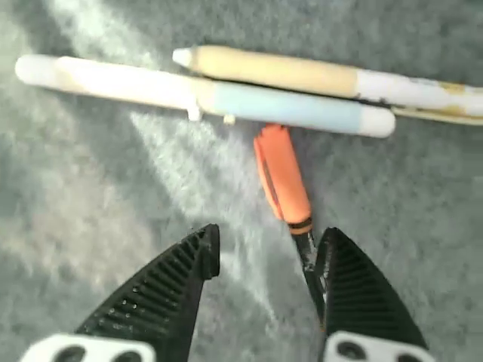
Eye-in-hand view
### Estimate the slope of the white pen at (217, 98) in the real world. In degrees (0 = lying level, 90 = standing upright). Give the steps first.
Ends: right (395, 124); left (15, 68)
Axis, left to right (right, down, forward): [0.99, 0.14, 0.02]
Up: [-0.01, 0.33, -0.94]
Result: 1°

